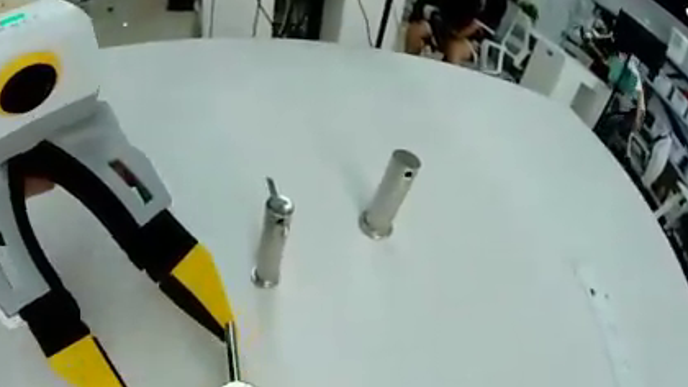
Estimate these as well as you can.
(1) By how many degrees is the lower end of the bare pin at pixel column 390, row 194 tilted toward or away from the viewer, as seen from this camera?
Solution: Away by 37°
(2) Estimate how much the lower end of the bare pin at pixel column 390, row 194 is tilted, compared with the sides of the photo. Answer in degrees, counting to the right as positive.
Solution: -27
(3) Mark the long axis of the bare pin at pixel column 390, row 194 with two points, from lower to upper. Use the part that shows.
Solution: column 368, row 235 and column 411, row 152
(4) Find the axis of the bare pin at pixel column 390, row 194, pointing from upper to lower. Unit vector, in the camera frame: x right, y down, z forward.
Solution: x=-0.29, y=0.71, z=0.63
